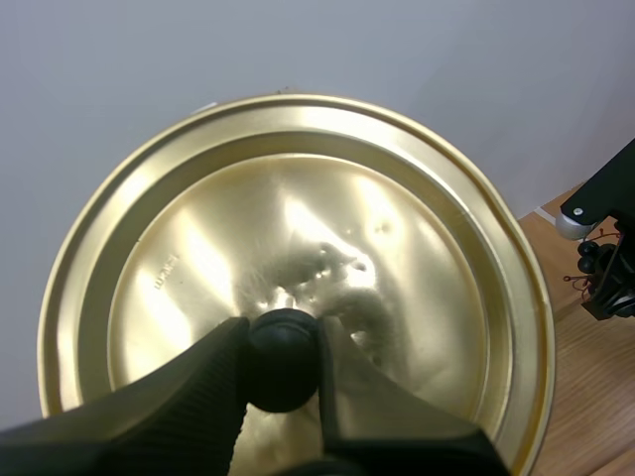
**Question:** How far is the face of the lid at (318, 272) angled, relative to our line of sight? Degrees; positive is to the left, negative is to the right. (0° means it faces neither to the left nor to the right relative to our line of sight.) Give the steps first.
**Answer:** Normal (right, down, forward): x=-0.07, y=-0.09, z=-0.99
Result: 4

